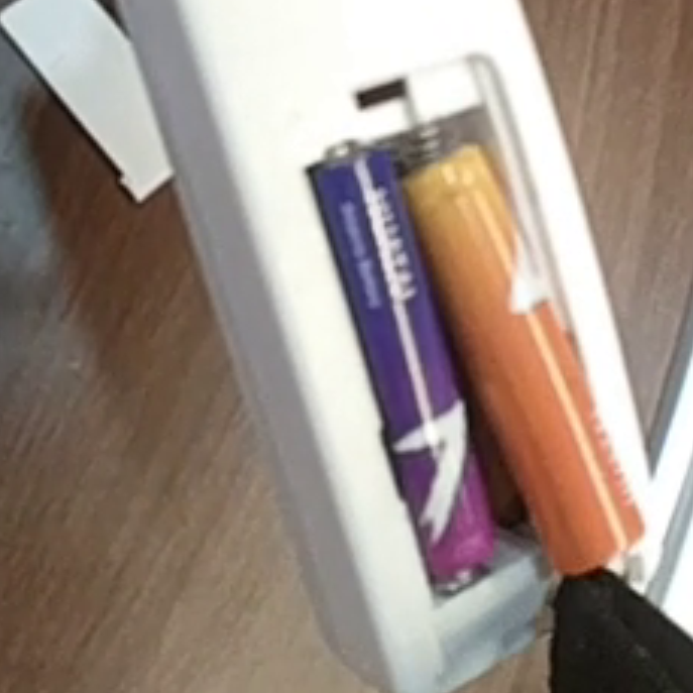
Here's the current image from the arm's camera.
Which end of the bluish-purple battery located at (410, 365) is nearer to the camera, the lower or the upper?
upper
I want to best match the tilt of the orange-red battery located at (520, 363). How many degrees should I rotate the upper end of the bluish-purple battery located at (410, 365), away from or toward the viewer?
turn it away from the viewer by 4°
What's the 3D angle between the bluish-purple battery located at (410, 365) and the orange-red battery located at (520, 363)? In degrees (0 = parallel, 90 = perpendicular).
8°
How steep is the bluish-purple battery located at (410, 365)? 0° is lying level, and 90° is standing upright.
10°
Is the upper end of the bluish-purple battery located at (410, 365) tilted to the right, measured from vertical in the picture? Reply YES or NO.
NO
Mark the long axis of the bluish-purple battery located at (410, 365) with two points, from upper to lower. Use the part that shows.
(344, 149) and (472, 582)
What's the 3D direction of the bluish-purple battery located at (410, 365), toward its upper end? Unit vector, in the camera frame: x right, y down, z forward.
x=-0.29, y=-0.93, z=-0.23
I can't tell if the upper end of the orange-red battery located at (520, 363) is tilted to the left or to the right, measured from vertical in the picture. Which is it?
left
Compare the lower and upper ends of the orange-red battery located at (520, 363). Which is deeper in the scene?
lower
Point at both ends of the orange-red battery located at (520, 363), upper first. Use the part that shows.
(432, 162) and (602, 566)
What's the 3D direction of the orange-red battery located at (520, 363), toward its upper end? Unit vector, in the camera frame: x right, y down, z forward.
x=-0.41, y=-0.90, z=-0.15
